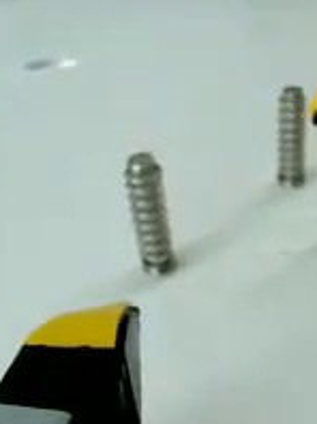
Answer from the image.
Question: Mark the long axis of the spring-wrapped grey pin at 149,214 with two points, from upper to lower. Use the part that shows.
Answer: 139,152 and 161,274

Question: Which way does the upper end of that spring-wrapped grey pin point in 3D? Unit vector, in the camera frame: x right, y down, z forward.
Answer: x=-0.12, y=-0.79, z=-0.60

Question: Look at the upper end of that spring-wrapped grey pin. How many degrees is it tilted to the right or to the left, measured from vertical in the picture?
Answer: Left by 10°

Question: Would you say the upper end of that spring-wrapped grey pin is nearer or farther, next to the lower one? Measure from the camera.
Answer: Nearer

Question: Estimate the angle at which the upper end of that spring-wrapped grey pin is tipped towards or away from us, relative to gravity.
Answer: Towards by 1°

